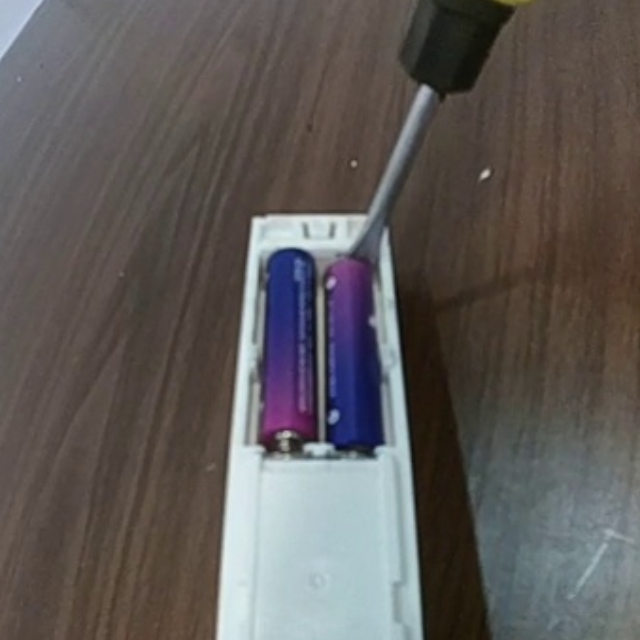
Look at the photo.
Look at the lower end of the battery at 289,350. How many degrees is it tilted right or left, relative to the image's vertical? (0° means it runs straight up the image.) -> 1 deg left
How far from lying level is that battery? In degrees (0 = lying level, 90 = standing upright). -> 5 deg
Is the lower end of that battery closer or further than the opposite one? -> closer
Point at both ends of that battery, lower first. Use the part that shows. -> 287,452 and 291,249
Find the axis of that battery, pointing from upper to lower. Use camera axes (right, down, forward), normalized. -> x=0.01, y=0.77, z=-0.64
